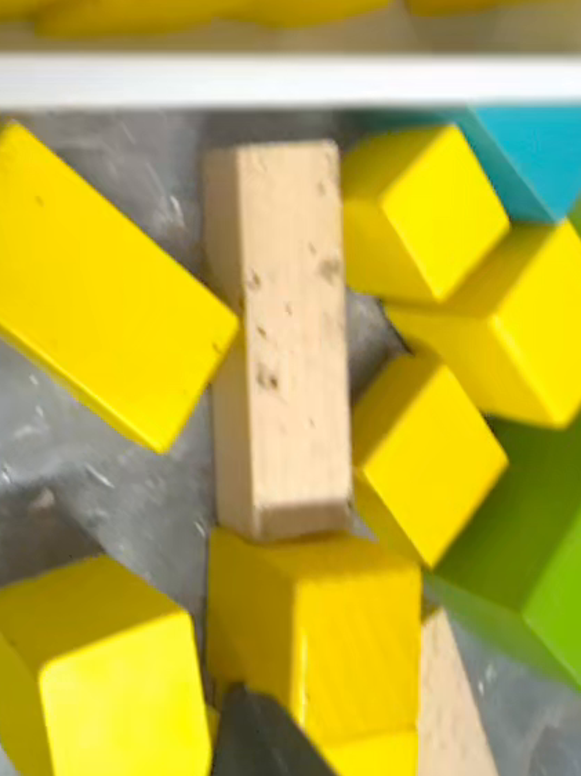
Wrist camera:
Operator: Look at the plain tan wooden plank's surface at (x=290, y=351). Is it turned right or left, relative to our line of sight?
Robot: Right
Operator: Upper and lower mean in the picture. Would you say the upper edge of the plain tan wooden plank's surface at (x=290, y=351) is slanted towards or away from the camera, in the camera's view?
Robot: Towards
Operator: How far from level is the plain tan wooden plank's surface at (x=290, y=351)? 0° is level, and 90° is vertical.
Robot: 1 degree
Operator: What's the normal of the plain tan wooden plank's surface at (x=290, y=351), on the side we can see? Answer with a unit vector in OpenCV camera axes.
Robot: [0.61, 0.15, -0.78]
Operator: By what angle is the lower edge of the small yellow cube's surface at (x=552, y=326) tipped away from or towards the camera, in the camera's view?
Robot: Away by 7 degrees
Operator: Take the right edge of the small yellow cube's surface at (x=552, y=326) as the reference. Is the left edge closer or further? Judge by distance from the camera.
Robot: Closer
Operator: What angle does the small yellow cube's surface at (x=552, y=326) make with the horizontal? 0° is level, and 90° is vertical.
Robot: 1 degree
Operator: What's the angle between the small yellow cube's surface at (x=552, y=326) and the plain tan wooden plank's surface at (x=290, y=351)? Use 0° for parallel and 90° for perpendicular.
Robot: 1 degree
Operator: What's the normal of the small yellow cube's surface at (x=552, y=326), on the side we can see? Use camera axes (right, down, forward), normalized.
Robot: [0.62, 0.14, -0.77]
